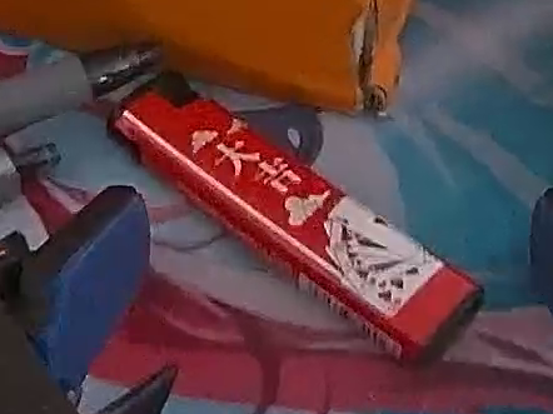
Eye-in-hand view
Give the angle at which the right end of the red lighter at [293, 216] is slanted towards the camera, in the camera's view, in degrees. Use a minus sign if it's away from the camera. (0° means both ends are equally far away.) 28
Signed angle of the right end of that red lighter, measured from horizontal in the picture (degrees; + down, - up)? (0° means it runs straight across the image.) 36
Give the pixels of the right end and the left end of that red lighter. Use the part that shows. [457, 332] and [132, 94]
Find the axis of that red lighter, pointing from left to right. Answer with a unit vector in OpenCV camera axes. [0.71, 0.53, -0.47]
